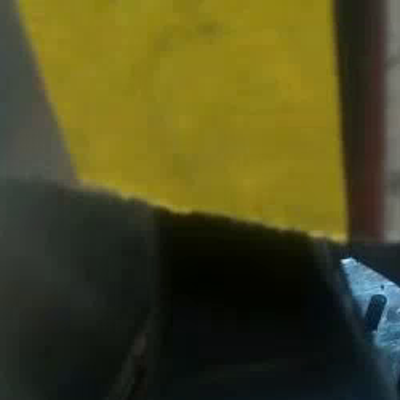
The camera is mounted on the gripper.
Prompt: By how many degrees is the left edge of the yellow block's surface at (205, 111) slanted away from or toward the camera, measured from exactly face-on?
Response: 31° away from the camera

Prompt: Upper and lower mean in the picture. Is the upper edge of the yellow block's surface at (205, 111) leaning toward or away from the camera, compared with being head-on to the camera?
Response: toward the camera

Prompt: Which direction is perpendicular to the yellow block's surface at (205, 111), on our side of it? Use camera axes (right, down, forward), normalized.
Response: (-0.47, 0.45, -0.76)

